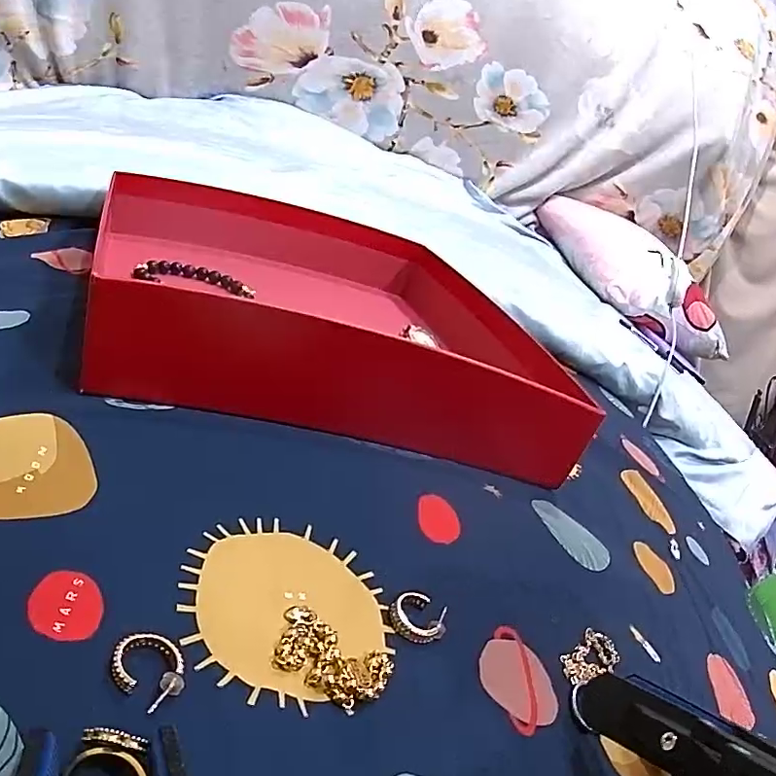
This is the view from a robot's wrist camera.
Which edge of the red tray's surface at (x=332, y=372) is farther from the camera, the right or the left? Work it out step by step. Normal (right, down, forward): [0.30, 0.52, -0.80]
Result: Right.
